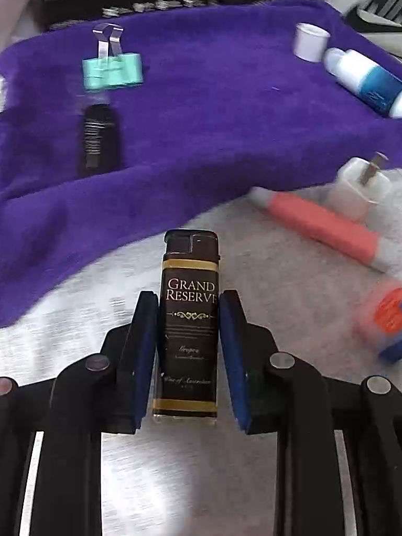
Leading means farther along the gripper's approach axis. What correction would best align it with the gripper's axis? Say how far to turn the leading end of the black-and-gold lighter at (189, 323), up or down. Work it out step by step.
Ends: upper (192, 229); lower (185, 417)
Axis, lower to upper (right, down, forward): x=0.02, y=-0.91, z=0.40
Fingers: x=-0.05, y=-0.41, z=0.91
Result: turn it 42 degrees down

